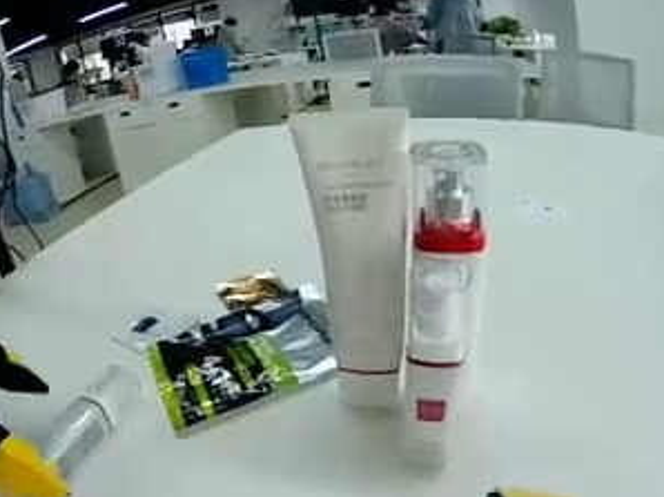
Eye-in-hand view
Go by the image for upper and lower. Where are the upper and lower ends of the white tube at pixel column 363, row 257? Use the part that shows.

column 348, row 107 and column 368, row 408

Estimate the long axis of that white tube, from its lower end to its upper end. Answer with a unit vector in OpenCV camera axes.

x=-0.09, y=-0.92, z=-0.37

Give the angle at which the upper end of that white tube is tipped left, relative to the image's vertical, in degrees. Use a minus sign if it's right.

4

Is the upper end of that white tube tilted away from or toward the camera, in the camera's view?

Toward.

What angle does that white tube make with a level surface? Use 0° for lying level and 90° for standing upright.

86°.

